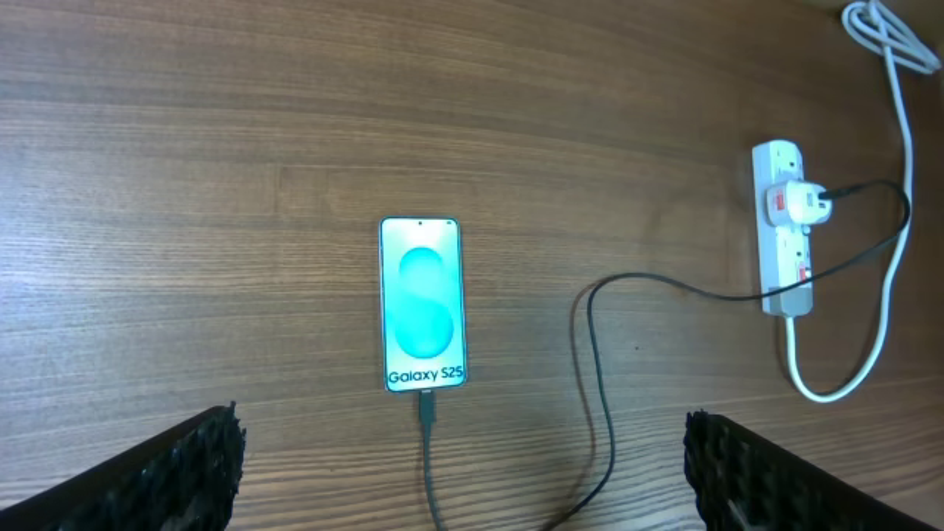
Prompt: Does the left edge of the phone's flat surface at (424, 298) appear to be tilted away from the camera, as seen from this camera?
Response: No

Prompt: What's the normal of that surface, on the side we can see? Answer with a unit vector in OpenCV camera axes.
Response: [0.31, -0.11, -0.95]

